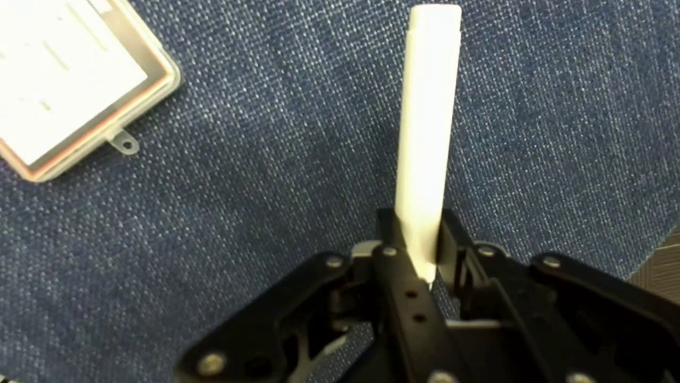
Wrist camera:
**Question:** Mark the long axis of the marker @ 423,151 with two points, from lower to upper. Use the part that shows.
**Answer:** 414,286 and 433,4

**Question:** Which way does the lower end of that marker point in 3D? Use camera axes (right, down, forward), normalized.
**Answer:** (0.00, 0.95, 0.30)

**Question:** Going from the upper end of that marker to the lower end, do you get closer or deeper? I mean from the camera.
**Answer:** Deeper.

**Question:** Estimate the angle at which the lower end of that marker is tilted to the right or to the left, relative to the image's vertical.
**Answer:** Left by 4 deg.

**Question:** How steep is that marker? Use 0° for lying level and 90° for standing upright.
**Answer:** 3 deg.

